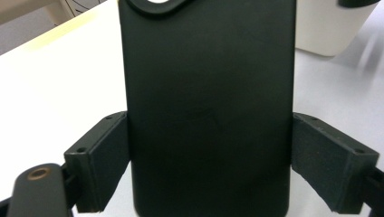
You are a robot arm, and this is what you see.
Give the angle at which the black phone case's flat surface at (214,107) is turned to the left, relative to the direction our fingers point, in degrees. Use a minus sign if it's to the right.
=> 1
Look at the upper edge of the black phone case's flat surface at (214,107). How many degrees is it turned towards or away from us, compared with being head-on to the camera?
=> 2 degrees towards
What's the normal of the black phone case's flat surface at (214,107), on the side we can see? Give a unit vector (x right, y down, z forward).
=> (-0.02, 0.05, -1.00)
